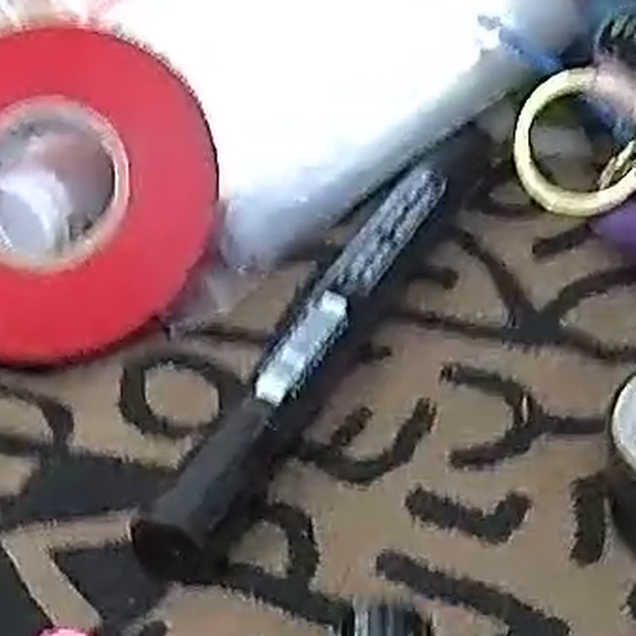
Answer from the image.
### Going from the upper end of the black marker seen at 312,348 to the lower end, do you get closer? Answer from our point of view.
yes

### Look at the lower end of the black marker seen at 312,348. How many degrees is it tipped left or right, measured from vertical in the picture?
35° left

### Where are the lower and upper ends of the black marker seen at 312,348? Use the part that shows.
156,574 and 474,127

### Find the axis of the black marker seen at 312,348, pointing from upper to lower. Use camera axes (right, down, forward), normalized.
(-0.42, 0.59, -0.68)

